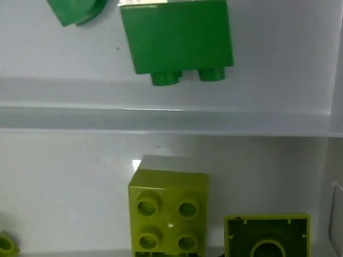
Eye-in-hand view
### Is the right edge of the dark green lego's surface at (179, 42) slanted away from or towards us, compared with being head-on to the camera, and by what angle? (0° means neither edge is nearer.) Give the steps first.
Normal (right, down, forward): [-0.11, 0.24, -0.96]
Result: 5° towards

